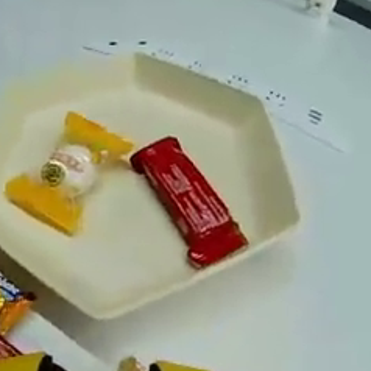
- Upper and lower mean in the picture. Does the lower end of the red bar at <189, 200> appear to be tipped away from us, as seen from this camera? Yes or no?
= No
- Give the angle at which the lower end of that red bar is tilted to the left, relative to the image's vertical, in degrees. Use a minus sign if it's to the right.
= -32
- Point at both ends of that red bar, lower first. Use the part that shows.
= <226, 260> and <150, 141>
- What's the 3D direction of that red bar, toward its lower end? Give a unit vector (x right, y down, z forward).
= [0.50, 0.75, -0.44]
